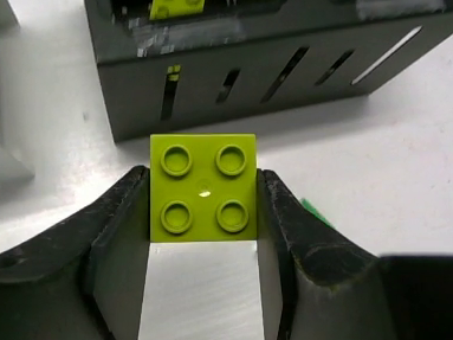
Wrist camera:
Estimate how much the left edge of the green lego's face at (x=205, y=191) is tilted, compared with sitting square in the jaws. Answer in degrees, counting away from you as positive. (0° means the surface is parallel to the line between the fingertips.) -5
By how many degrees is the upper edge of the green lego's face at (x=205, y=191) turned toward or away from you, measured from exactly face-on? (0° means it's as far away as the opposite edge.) 6° toward.
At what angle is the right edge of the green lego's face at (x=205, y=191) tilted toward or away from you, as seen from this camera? 2° away.
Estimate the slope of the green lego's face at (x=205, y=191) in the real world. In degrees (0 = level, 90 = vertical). 16°.
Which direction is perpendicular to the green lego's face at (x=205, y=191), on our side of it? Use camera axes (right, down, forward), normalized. (0.08, 0.06, -0.99)
